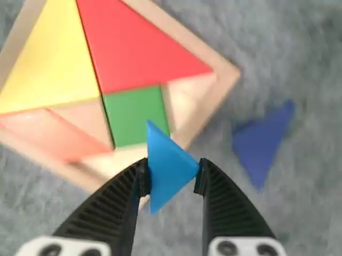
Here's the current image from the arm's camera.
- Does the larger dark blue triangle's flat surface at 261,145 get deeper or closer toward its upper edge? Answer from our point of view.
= Closer
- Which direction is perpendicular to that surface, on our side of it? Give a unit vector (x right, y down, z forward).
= x=0.06, y=0.30, z=-0.95
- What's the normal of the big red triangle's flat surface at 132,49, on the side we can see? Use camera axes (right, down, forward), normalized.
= x=0.02, y=0.25, z=-0.97
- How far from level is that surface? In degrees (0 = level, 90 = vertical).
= 1°
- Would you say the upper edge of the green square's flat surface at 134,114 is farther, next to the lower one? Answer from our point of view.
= No
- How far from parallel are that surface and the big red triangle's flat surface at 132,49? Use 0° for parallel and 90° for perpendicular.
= 1°
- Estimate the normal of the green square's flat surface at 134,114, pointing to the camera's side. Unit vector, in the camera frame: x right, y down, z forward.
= x=0.01, y=0.24, z=-0.97
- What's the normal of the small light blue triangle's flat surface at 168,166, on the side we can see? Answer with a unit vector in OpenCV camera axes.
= x=-0.08, y=0.34, z=-0.94
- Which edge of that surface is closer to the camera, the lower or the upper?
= The upper edge
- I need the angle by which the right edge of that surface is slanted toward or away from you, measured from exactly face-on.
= Toward me by 6°
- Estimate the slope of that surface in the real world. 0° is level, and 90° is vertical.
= 7°
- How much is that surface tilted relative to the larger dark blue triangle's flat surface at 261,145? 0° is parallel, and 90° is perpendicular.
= 8°
